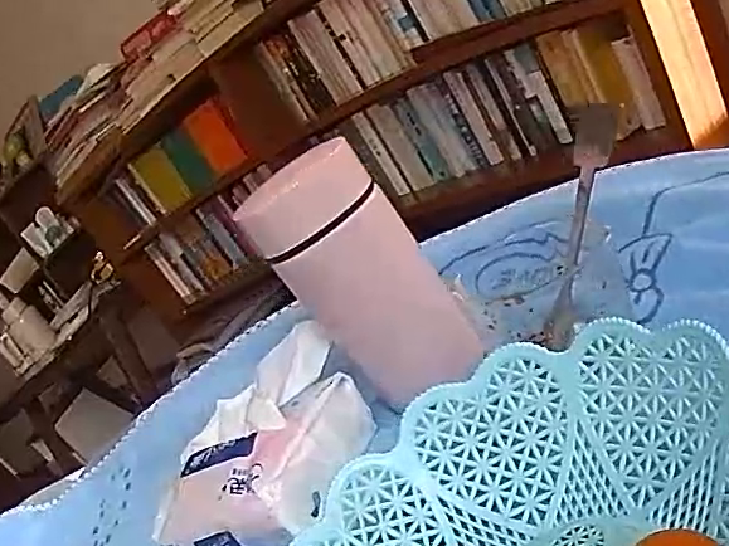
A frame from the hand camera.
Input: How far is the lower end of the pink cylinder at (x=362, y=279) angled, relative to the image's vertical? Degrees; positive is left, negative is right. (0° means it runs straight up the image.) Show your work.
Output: Ends: lower (x=445, y=392); upper (x=282, y=168)
Result: -36
